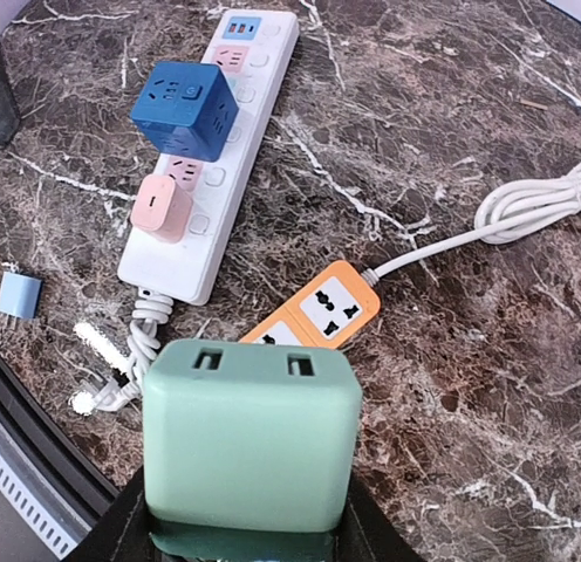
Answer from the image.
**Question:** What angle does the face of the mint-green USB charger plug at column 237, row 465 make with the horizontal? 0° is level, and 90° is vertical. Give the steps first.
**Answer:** Normal (right, down, forward): [0.01, 0.08, -1.00]
Up: [-0.12, -0.18, -0.98]
Result: 17 deg

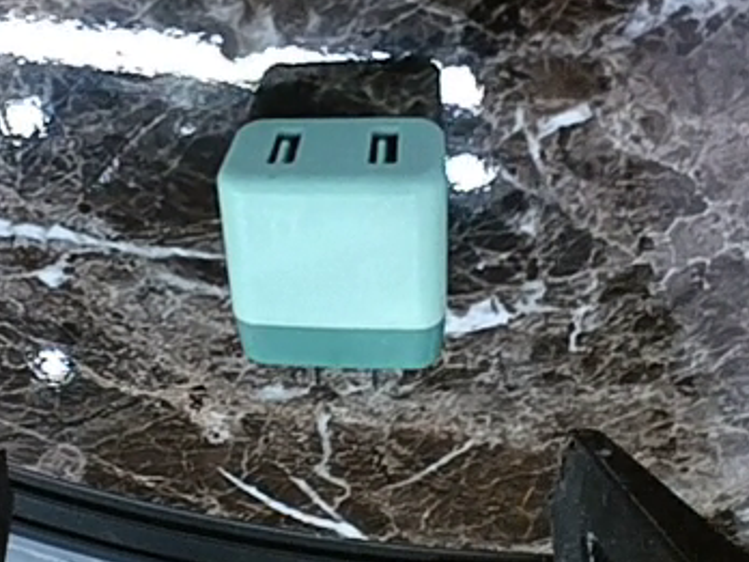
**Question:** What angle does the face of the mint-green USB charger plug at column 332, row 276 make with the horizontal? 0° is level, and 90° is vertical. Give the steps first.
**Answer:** Normal (right, down, forward): [-0.07, 0.60, -0.80]
Up: [-0.06, 0.65, -0.75]
Result: 4 deg

